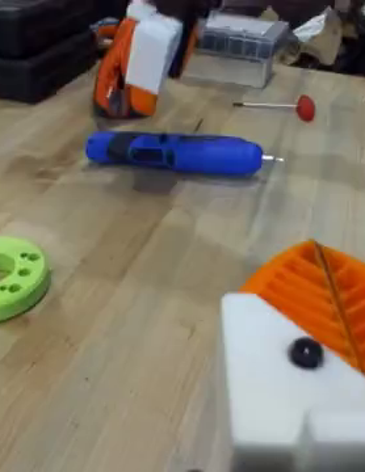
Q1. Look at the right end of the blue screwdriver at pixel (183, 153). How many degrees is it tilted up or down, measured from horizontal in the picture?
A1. 4° down.

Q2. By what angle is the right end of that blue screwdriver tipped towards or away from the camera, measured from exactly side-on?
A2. 8° towards.

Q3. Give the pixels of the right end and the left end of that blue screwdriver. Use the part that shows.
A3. (278, 160) and (86, 145)

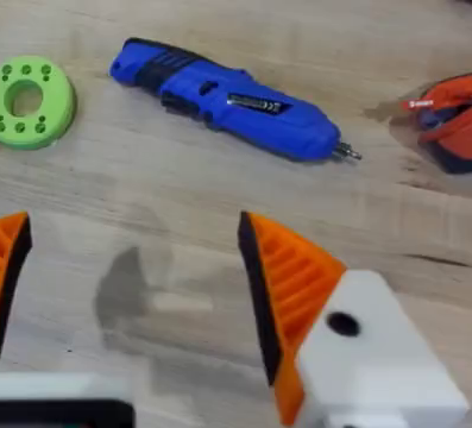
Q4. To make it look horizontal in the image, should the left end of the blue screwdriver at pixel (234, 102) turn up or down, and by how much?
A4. Turn it 25° down.

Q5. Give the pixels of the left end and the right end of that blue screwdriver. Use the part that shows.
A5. (118, 49) and (359, 160)

